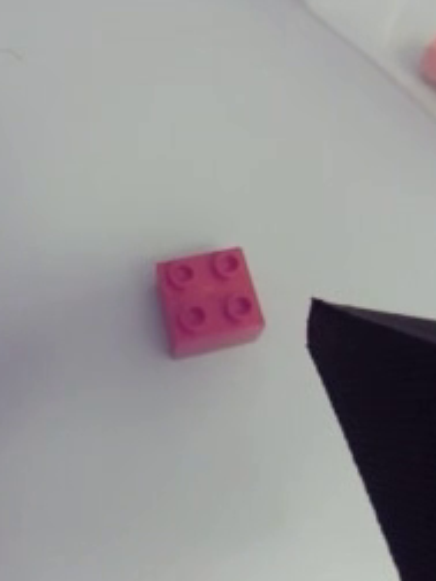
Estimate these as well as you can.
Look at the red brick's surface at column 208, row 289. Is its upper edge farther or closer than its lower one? farther
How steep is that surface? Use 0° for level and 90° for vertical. 4°
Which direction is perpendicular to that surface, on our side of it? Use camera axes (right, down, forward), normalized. [0.07, -0.32, -0.94]
